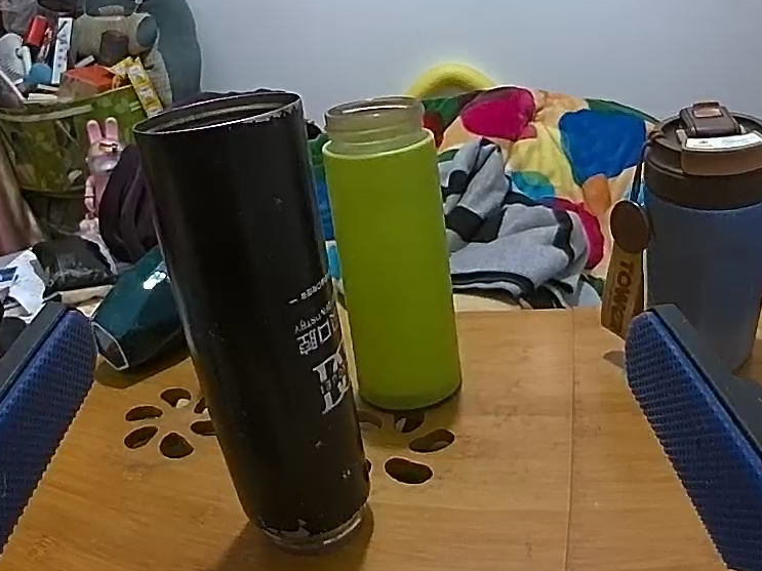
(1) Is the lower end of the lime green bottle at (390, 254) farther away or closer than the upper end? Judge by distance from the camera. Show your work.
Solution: Ends: lower (412, 409); upper (367, 100)
Axis, upper to lower (right, down, forward): (0.14, 0.89, 0.43)
Result: Farther away.
